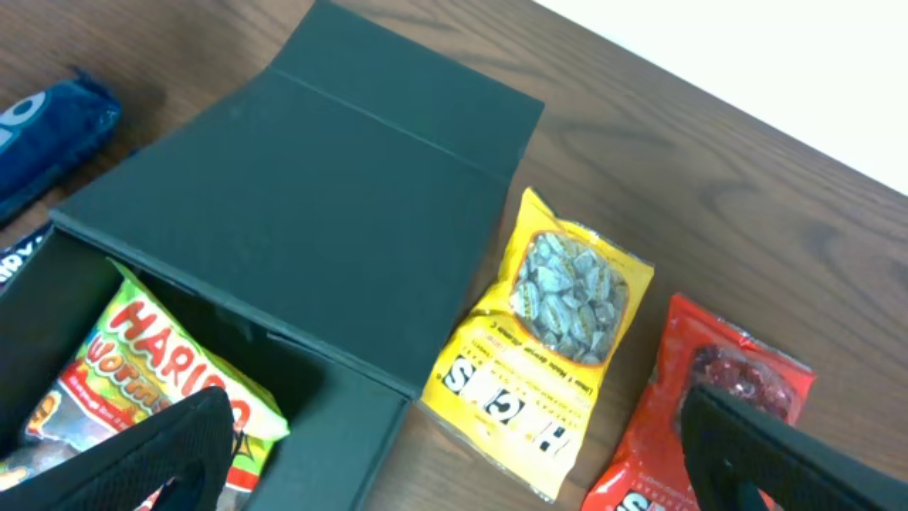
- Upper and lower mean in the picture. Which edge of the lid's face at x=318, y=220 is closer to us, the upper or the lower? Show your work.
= Normal (right, down, forward): x=0.31, y=-0.60, z=-0.74
Result: Lower
